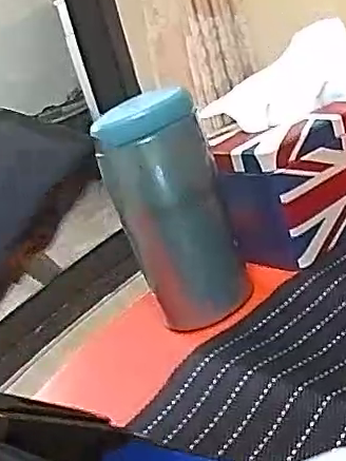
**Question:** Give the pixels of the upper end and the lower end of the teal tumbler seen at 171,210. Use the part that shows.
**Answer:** 133,97 and 215,323

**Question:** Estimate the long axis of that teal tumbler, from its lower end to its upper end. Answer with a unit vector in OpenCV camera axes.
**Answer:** [-0.36, -0.86, -0.36]

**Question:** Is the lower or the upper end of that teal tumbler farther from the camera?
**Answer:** The lower end.

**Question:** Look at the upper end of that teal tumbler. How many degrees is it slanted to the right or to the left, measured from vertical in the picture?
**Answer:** To the left by 20°.

